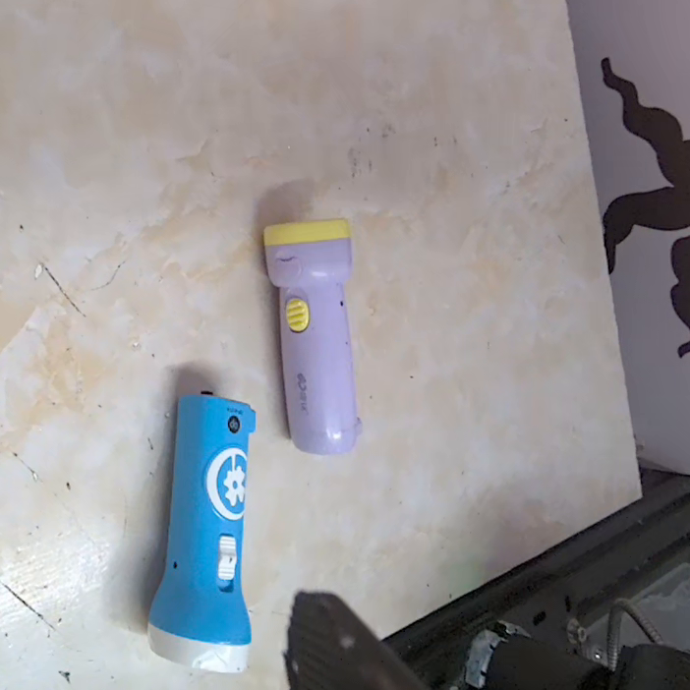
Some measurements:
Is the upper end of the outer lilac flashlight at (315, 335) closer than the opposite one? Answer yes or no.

Yes.

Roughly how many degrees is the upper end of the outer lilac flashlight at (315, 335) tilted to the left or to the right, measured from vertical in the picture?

Left by 5 deg.

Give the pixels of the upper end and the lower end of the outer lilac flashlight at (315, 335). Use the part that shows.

(304, 220) and (326, 453)

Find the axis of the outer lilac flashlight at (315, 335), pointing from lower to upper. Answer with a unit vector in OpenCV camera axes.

(-0.07, -0.98, -0.16)

